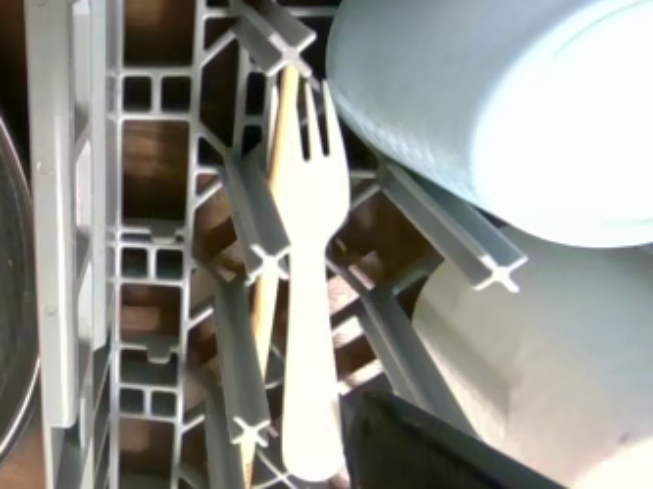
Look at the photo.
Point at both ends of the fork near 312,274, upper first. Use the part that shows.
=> 317,80 and 305,480
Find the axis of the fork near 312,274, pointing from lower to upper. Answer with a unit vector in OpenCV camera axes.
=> x=0.05, y=-0.88, z=-0.46
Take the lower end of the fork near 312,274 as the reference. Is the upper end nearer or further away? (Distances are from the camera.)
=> nearer
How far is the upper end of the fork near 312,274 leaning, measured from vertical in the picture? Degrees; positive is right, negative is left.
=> 2
